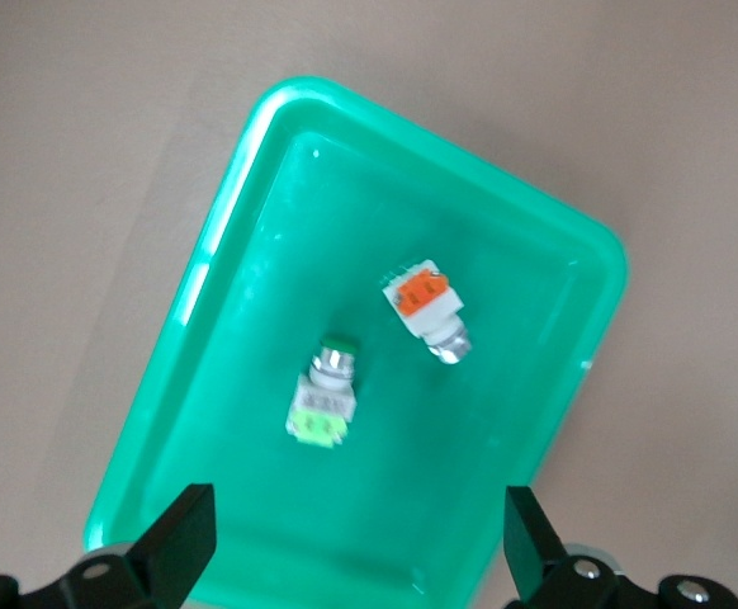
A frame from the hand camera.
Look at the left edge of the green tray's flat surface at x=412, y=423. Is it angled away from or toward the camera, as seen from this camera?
toward
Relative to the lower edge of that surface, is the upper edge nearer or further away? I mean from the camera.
nearer
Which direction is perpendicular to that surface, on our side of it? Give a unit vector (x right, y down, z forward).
(0.14, 0.16, -0.98)
